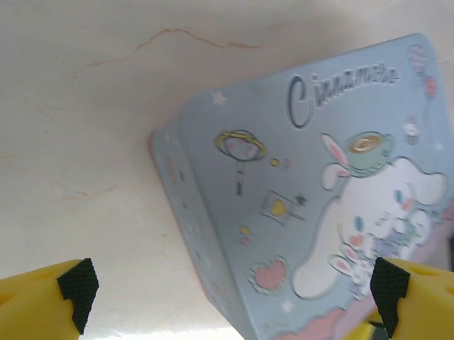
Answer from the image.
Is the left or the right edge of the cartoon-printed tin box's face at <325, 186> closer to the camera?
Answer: left
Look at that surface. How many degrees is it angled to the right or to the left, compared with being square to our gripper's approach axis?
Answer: right by 29°
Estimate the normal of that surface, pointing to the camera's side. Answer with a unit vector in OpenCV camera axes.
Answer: [0.42, -0.02, -0.91]
